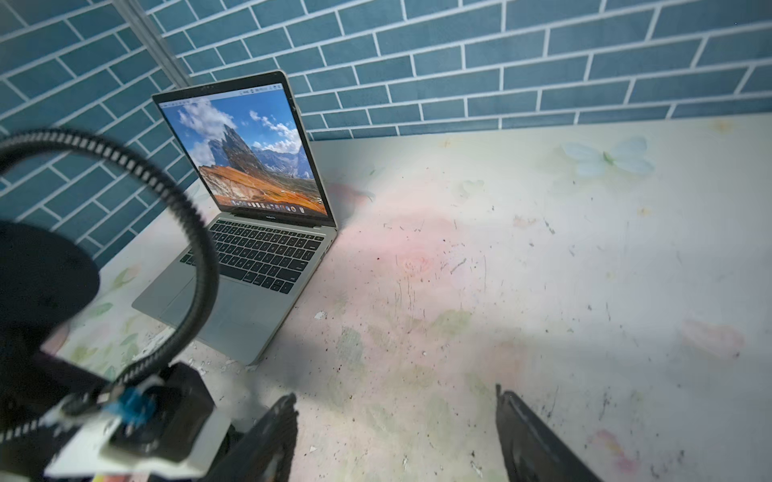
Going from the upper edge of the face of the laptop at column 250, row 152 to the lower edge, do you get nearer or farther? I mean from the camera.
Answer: Farther.
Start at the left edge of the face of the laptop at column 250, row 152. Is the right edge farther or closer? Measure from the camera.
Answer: Closer.
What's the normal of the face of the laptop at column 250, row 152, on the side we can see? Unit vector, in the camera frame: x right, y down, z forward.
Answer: [-0.41, 0.62, -0.66]
